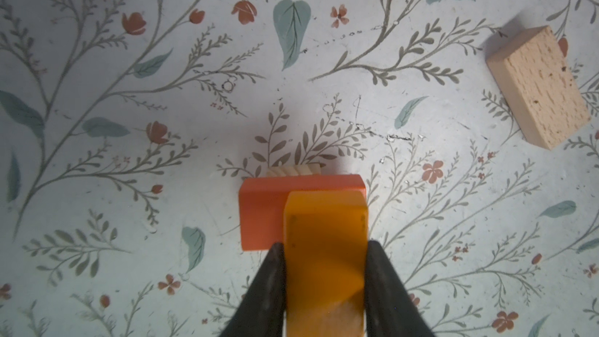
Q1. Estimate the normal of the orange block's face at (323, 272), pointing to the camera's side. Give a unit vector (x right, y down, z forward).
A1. [-0.09, 0.28, -0.95]

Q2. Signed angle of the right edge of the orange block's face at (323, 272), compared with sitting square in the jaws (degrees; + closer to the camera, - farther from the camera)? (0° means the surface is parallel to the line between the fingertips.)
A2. -1

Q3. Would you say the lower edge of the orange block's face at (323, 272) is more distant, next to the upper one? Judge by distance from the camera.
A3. yes

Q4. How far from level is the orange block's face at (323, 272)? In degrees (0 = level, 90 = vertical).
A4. 6 degrees

